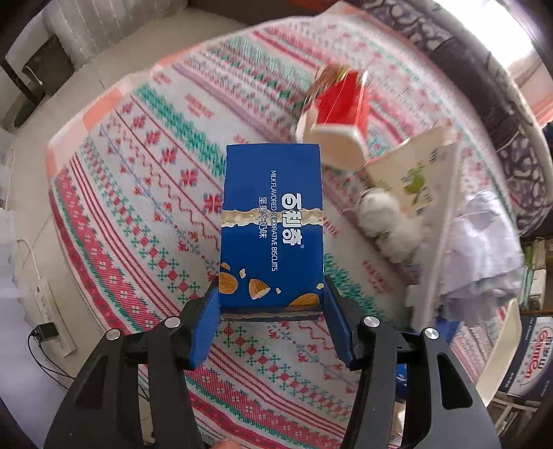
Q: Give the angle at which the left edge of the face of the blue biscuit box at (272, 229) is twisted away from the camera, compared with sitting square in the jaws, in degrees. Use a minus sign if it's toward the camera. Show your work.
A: Normal (right, down, forward): x=-0.01, y=-0.18, z=-0.98
Line between the fingertips: x=1.00, y=0.01, z=0.03
Result: 2
